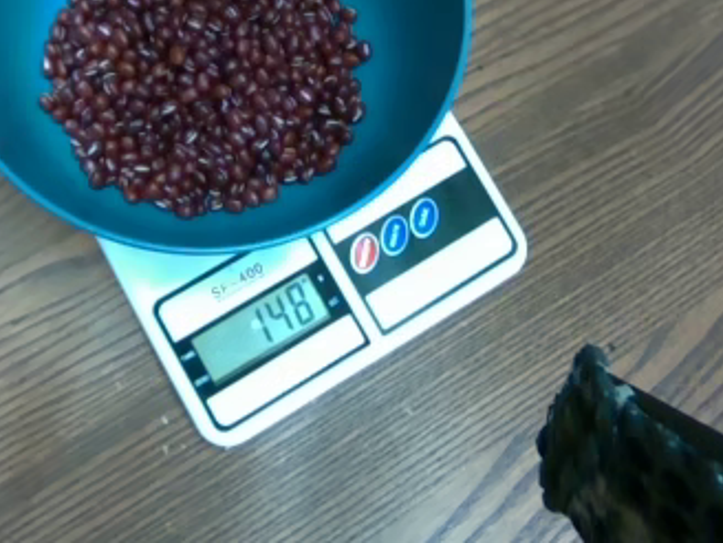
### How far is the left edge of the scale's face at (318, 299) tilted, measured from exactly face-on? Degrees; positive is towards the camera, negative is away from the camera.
11

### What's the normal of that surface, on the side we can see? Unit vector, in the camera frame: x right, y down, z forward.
x=0.25, y=-0.02, z=-0.97

